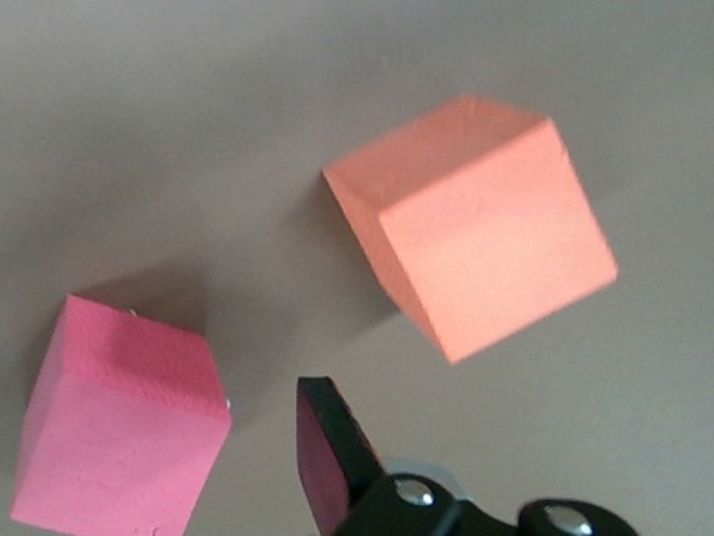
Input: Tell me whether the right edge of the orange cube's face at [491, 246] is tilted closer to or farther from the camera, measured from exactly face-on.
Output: farther from the camera
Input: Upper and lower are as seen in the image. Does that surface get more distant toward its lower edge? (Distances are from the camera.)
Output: yes
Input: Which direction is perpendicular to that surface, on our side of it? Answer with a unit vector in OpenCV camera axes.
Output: (0.34, 0.37, -0.87)
